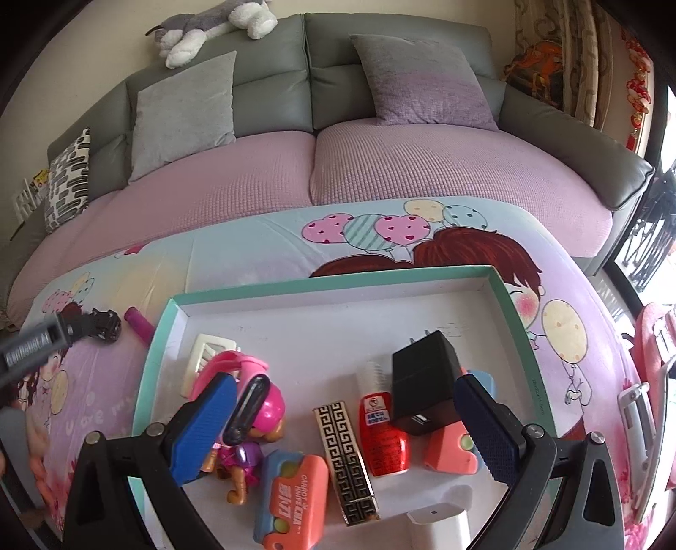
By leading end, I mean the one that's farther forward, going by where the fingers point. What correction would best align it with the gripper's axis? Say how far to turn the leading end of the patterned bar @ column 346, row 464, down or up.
turn it 36 deg down
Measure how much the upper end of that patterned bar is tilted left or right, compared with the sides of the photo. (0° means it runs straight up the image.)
18 deg left
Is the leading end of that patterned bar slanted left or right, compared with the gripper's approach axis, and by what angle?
20 deg left
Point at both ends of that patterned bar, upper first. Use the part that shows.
column 327, row 403 and column 366, row 522
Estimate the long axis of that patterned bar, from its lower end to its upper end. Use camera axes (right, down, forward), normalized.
[-0.27, -0.69, 0.67]
